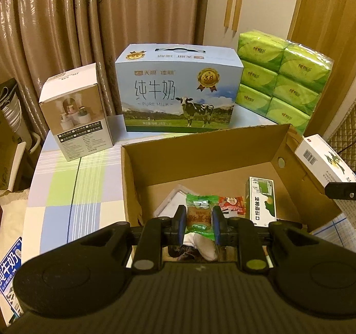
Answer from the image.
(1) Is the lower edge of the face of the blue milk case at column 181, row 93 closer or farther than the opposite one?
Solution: Farther
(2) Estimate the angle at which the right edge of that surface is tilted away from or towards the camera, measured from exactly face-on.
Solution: 2 degrees towards the camera
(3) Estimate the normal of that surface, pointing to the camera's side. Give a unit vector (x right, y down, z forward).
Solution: [-0.02, 0.79, -0.62]
